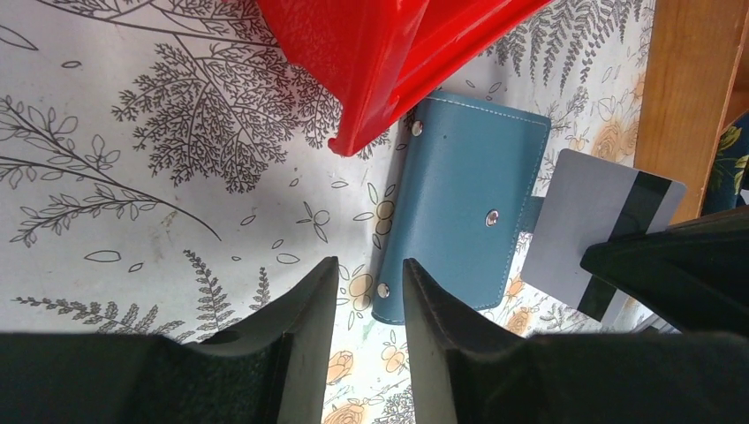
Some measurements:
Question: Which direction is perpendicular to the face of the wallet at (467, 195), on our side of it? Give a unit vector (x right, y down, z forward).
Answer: x=0.51, y=0.30, z=-0.80

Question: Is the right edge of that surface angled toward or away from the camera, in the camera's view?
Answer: away

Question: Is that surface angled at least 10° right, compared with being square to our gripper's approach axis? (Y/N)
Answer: Y

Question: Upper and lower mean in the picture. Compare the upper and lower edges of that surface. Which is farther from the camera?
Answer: lower

